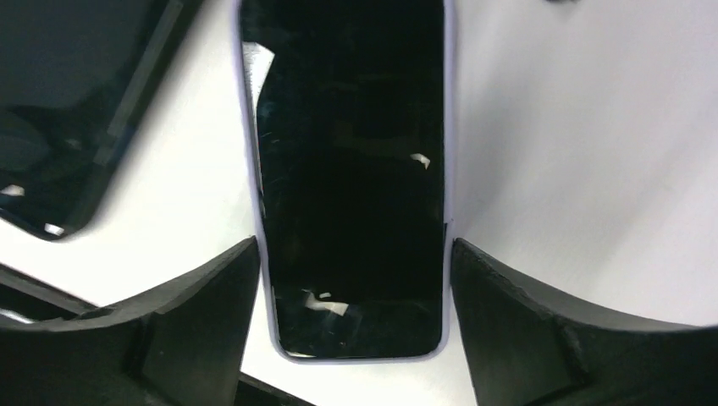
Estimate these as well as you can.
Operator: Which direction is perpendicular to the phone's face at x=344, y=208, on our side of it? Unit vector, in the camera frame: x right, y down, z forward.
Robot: [-0.01, 0.22, -0.98]
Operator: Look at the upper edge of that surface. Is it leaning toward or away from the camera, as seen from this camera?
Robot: toward the camera
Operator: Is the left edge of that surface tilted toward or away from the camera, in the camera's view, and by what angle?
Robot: 3° away from the camera
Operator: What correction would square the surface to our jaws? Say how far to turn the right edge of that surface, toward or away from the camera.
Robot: turn it 1° away from the camera
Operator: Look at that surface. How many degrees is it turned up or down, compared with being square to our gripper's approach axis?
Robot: 38° up
